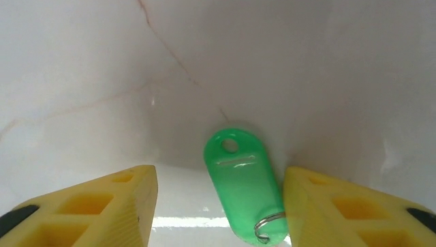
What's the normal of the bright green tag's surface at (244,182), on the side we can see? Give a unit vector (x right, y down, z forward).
(-0.18, 0.45, -0.87)
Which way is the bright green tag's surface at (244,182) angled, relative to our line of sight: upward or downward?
Down.
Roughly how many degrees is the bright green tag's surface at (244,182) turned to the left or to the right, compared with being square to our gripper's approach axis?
10 degrees left.
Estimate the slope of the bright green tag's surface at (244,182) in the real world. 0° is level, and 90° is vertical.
2 degrees.
